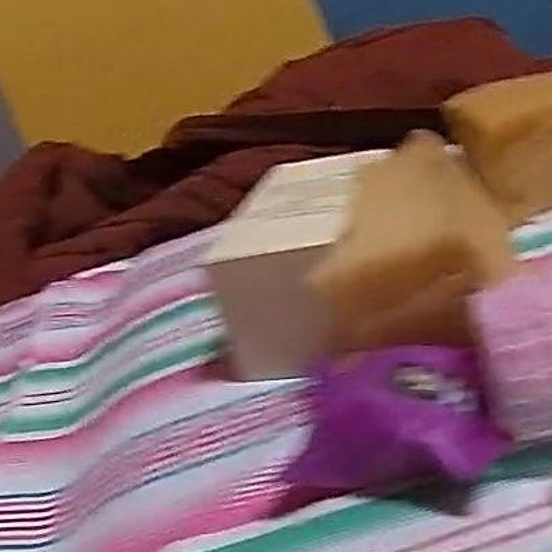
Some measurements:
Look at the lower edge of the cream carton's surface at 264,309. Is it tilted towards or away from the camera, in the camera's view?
away
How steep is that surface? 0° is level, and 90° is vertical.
87 degrees
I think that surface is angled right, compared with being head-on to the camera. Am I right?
no
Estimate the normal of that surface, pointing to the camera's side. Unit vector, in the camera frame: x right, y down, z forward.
(-0.32, 0.43, -0.84)
